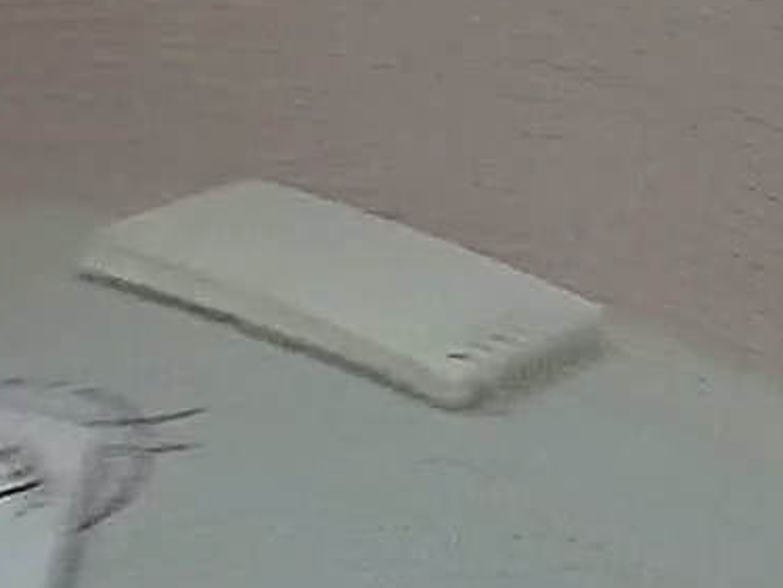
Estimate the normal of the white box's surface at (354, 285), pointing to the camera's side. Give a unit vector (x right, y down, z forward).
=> [0.07, -0.88, -0.46]
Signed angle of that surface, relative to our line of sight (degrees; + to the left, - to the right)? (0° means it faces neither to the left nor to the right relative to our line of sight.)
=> -6
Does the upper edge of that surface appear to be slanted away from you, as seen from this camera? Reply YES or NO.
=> YES
